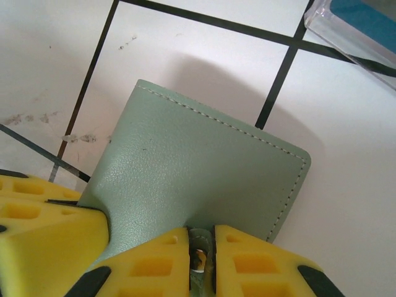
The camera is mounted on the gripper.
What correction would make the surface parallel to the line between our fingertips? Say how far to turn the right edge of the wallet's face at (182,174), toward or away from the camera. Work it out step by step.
Normal (right, down, forward): (-0.06, 0.10, -0.99)
Line between the fingertips: (1.00, -0.02, -0.01)
Result: Turn it 3° away from the camera
